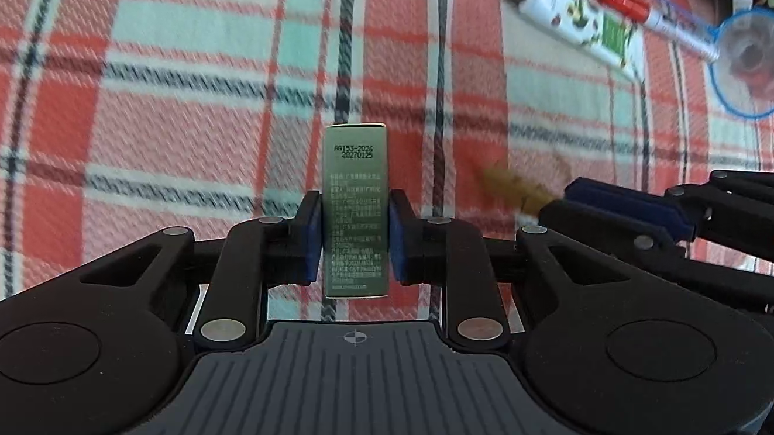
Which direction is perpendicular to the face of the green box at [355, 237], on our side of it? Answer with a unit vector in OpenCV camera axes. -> x=0.03, y=0.08, z=-1.00
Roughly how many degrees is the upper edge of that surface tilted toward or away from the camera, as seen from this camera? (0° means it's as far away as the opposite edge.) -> toward by 7°
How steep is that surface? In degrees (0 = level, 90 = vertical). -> 16°
